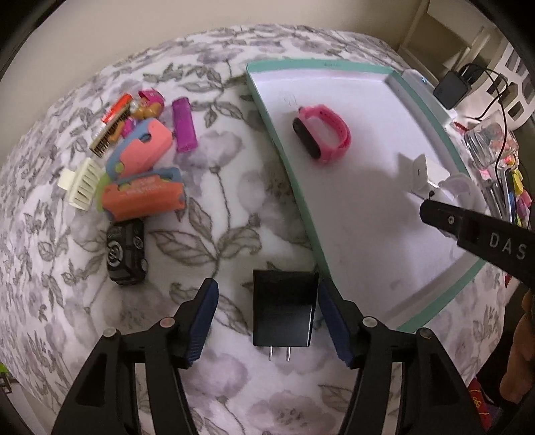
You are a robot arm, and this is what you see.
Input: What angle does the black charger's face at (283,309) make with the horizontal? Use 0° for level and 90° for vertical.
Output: 9°
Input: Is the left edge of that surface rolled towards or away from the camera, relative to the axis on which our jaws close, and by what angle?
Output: 3° away
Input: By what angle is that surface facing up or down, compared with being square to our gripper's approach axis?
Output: 21° up
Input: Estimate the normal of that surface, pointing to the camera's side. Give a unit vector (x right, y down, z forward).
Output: x=-0.03, y=-0.15, z=-0.99
